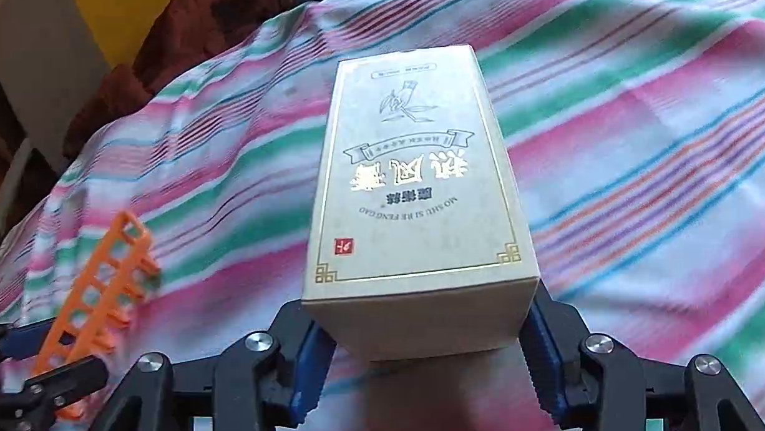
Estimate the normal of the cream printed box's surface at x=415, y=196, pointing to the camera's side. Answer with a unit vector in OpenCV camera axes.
(-0.21, -0.54, -0.81)
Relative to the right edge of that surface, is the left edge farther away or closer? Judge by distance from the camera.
Farther away
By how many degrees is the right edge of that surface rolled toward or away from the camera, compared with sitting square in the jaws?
7 degrees toward
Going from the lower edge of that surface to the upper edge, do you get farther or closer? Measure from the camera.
Farther
